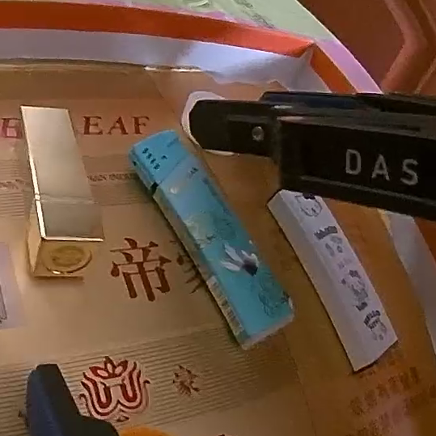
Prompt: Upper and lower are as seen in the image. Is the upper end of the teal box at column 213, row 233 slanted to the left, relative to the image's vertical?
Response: yes

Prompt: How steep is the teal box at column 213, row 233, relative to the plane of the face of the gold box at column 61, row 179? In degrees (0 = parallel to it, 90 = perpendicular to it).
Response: 6 degrees

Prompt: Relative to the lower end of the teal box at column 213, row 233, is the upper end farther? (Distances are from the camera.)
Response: yes

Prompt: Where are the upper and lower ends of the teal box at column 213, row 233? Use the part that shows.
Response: column 148, row 134 and column 269, row 337

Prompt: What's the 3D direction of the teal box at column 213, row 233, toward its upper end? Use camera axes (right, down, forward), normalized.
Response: (-0.53, -0.80, 0.28)

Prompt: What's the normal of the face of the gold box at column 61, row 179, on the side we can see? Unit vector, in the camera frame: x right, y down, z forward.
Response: (0.43, -0.64, -0.63)

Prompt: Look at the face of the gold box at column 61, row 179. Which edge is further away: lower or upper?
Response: upper

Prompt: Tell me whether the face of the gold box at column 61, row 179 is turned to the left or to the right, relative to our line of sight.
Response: right

